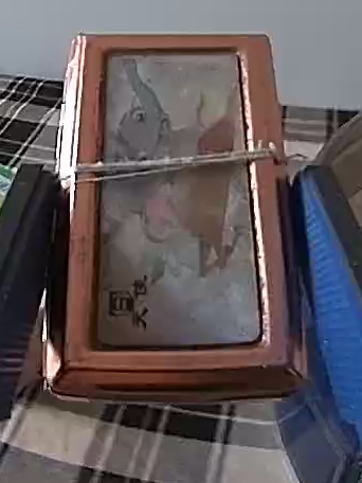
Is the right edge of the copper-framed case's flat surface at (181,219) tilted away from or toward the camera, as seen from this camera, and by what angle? 0 degrees
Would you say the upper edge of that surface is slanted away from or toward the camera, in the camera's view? away
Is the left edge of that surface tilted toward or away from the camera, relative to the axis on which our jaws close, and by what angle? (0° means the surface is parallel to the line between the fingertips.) away by 1 degree
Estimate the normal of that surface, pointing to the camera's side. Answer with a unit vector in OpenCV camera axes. x=0.00, y=-0.35, z=-0.94
